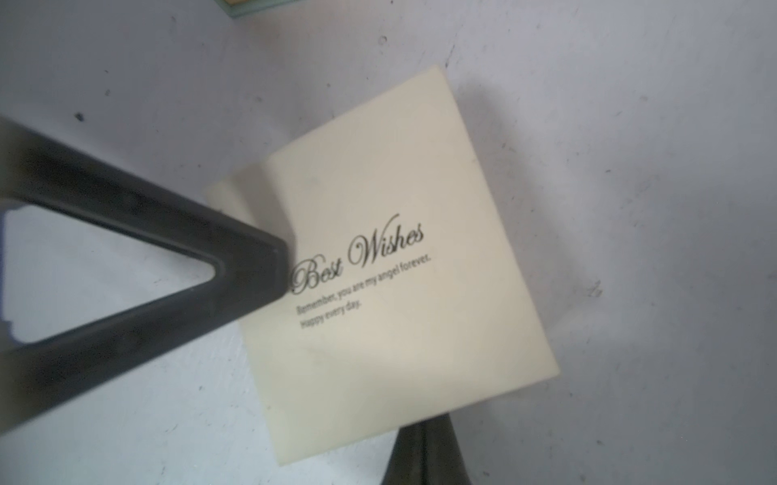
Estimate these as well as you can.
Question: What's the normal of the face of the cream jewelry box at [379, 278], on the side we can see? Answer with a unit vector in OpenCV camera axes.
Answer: (-0.23, -0.10, -0.97)

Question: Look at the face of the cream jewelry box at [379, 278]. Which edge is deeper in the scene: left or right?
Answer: the left edge

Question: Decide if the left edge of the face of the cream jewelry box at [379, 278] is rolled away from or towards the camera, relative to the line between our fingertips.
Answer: away from the camera

